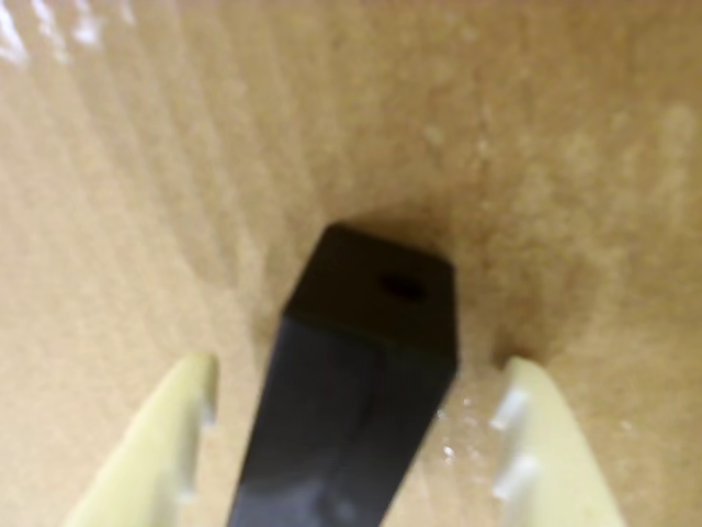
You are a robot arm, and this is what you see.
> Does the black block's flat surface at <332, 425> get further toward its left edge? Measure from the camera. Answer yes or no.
Yes.
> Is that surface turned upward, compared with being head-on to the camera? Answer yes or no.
No.
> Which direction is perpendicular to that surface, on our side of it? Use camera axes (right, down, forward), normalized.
[-0.17, 0.45, -0.88]
